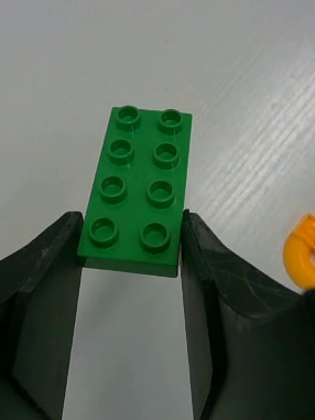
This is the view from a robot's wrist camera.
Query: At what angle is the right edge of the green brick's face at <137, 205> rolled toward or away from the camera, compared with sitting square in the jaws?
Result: Away from the camera by 1°
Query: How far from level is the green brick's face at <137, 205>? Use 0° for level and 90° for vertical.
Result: 25°
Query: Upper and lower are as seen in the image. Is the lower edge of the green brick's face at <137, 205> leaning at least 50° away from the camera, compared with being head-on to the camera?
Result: No
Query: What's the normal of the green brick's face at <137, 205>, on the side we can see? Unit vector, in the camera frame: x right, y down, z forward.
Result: [0.03, -0.50, -0.86]
